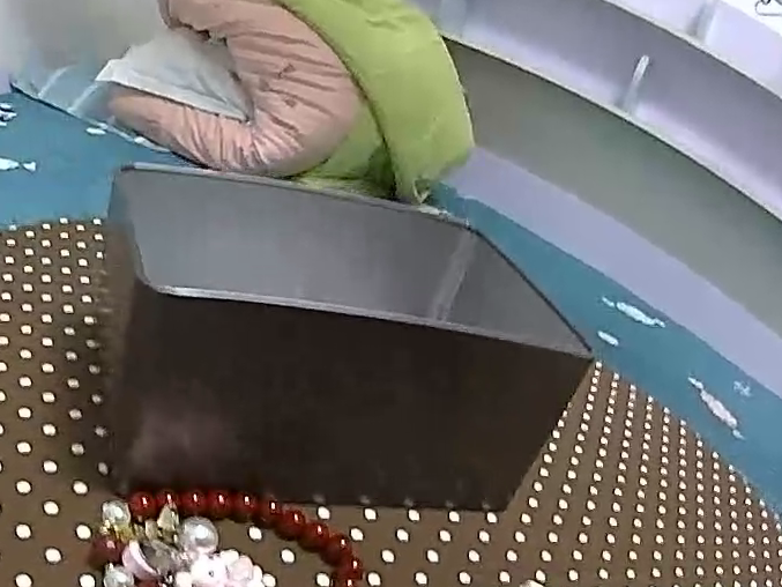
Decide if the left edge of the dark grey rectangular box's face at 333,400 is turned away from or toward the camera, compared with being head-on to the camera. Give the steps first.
Normal (right, down, forward): x=0.36, y=0.49, z=-0.79
Result: Toward the camera.
